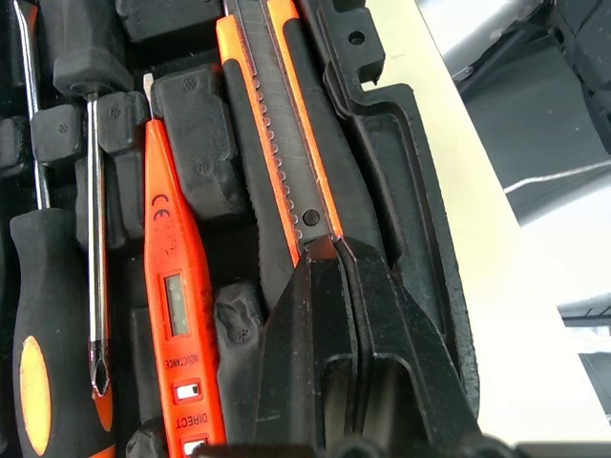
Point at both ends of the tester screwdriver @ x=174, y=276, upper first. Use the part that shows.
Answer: x=152, y=110 and x=199, y=452
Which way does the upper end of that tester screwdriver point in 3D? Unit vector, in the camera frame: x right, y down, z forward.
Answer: [-0.22, -0.95, 0.24]
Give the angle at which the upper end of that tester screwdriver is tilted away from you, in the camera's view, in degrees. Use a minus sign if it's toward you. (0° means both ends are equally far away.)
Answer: 13
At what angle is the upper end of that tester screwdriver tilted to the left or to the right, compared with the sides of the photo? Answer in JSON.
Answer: {"direction": "left", "degrees": 8}
